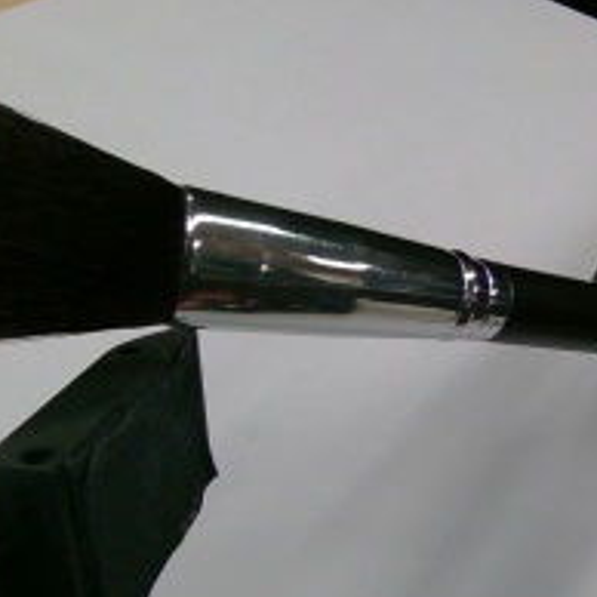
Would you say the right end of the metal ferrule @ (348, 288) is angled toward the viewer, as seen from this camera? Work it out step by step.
Ends: right (510, 305); left (179, 271)
Axis, left to right (right, down, forward): (0.94, 0.08, 0.32)
Result: no
